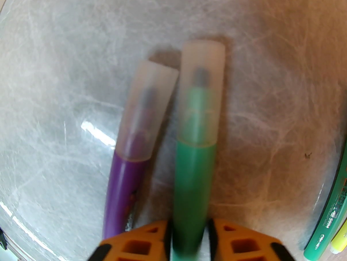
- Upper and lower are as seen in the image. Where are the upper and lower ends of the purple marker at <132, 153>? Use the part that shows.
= <161, 64> and <111, 241>
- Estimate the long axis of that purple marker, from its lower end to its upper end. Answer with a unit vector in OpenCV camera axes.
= (0.32, -0.94, -0.11)
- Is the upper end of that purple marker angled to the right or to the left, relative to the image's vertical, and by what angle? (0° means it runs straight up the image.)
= right by 16°
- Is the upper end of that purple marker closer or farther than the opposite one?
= closer
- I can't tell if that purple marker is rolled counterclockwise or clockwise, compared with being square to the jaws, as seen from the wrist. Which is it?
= CW
